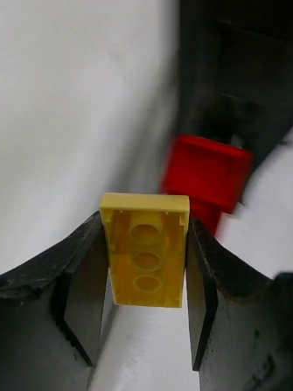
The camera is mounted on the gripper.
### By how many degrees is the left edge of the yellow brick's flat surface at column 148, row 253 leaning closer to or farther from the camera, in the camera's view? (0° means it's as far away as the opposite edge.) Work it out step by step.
Normal (right, down, forward): [-0.09, 0.57, -0.81]
Result: 7° farther from the camera

